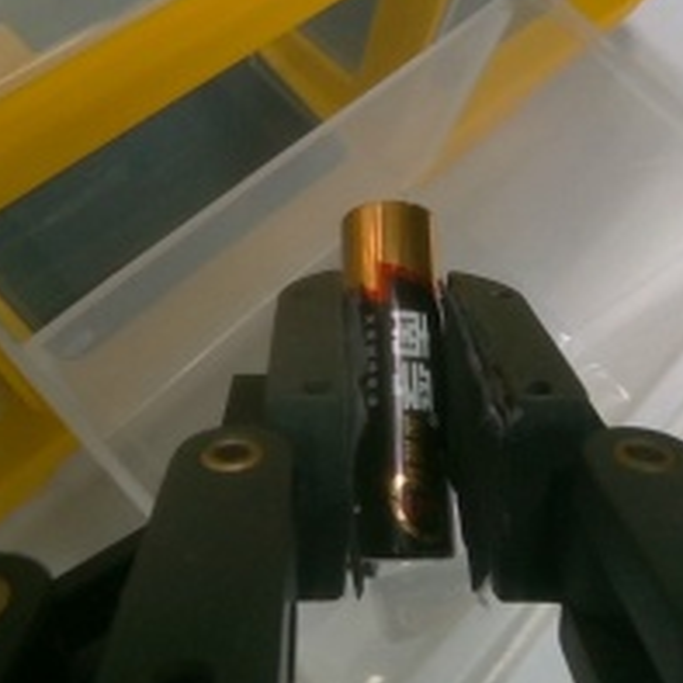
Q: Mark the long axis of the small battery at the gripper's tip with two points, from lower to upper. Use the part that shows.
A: column 409, row 558 and column 387, row 202
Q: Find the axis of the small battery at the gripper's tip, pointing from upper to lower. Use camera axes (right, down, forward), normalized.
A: (0.03, 0.96, -0.28)
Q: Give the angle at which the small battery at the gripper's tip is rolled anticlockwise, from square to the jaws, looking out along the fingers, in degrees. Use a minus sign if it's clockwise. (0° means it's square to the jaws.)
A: 2
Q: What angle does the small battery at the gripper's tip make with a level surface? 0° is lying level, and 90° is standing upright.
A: 2°
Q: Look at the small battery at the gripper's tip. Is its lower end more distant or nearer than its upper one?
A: Nearer
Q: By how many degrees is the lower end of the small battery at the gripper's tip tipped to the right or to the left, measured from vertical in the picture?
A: 3° to the right
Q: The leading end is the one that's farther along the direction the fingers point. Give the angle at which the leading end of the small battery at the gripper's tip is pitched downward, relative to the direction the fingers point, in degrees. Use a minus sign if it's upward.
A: -53
